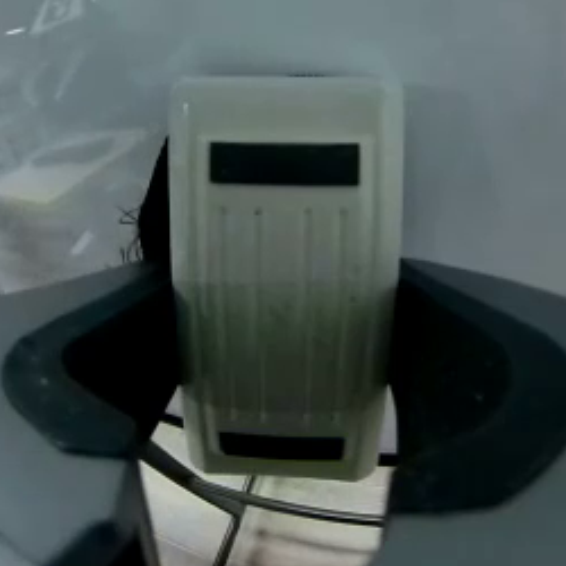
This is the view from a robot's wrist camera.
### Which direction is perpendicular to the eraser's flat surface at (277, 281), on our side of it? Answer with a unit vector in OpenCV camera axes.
x=-0.03, y=0.42, z=-0.91

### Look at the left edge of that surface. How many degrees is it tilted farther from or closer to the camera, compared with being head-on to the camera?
farther by 3°

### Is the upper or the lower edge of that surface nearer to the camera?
upper

